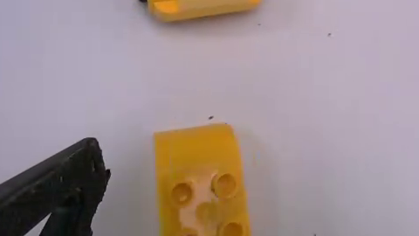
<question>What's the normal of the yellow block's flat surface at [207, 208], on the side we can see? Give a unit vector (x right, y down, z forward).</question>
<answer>[0.13, -0.16, -0.98]</answer>
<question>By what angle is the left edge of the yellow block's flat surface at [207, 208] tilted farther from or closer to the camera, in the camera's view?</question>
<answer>7 degrees closer</answer>
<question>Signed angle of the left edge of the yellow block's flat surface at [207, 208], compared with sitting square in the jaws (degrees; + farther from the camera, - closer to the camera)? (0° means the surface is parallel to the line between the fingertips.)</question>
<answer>-17</answer>
